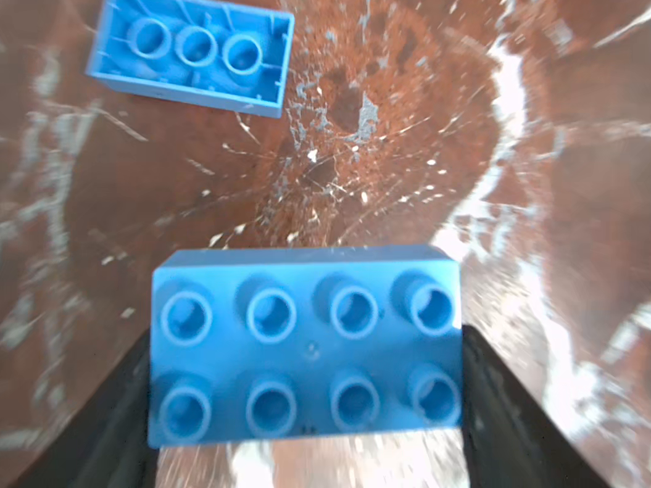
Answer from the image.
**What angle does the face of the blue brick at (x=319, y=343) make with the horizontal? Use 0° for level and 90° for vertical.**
1 degree

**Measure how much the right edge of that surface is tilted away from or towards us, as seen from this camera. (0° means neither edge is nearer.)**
6 degrees away

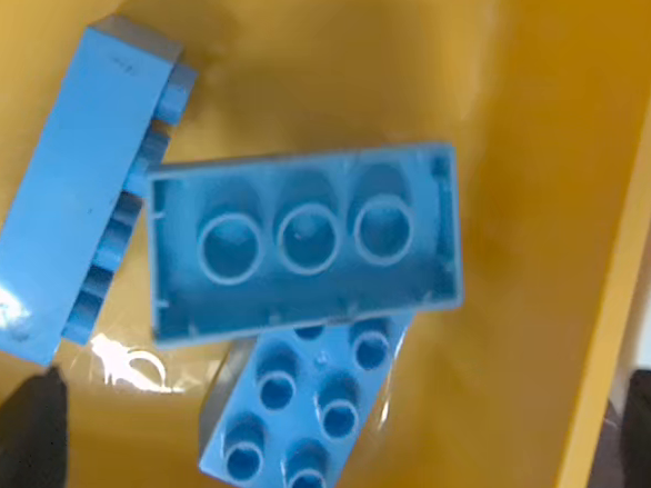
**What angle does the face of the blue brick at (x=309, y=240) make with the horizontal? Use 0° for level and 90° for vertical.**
5 degrees

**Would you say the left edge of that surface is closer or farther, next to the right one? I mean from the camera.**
closer

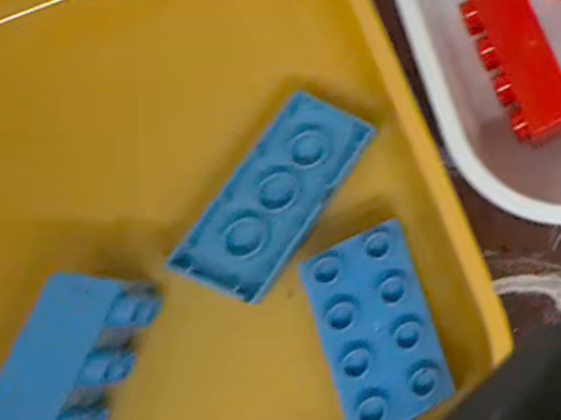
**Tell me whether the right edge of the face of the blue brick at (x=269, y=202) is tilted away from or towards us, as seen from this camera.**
towards

